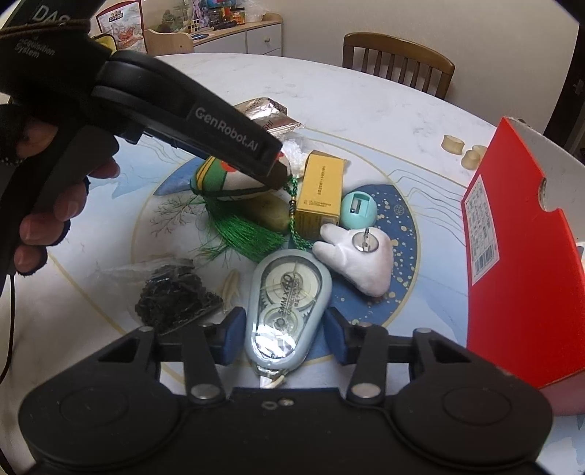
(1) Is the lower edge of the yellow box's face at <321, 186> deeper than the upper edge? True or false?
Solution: false
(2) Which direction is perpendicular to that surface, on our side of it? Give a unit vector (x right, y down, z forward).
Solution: (0.01, -0.62, -0.78)
